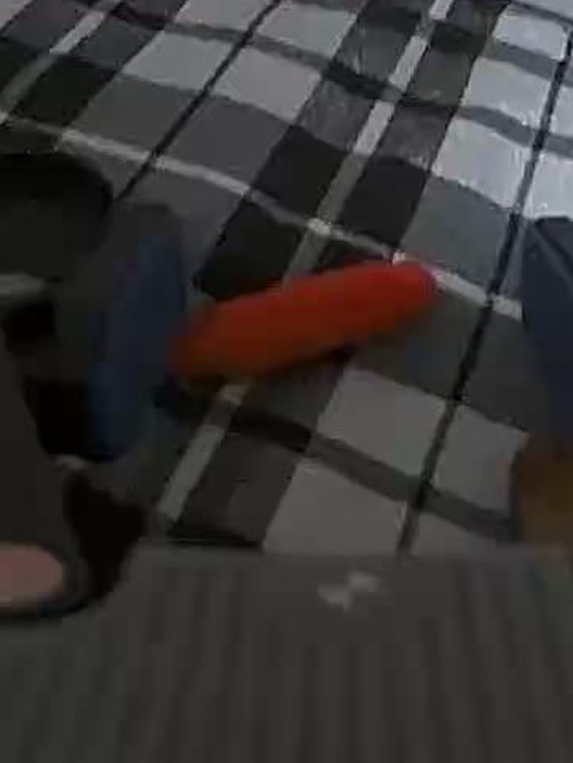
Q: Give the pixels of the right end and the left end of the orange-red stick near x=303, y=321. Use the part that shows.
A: x=436, y=280 and x=169, y=359
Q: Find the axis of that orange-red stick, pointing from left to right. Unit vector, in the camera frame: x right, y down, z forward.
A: (0.88, -0.29, 0.37)
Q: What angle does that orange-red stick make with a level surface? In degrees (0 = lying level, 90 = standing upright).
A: 1 degree
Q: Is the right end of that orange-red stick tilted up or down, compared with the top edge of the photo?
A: up
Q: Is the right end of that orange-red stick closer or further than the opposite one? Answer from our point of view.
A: further
